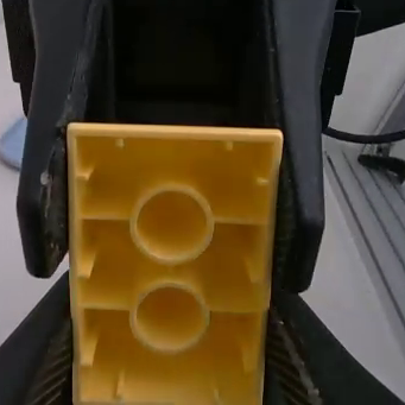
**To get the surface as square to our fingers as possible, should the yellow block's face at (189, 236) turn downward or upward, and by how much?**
turn it 17 deg down

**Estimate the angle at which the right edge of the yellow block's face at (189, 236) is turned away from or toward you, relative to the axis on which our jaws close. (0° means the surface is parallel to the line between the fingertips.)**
2 deg toward

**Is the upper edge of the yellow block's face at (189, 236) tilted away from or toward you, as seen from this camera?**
toward

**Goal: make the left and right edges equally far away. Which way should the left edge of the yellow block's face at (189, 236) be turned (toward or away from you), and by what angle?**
turn it 1 deg away from me

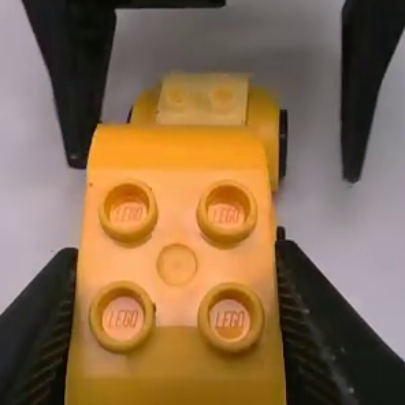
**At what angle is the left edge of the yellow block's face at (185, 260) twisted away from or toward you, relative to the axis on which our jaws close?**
2 deg away

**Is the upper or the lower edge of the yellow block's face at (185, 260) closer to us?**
lower

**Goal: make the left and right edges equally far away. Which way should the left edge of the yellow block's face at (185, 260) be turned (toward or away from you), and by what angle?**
turn it 2 deg toward me

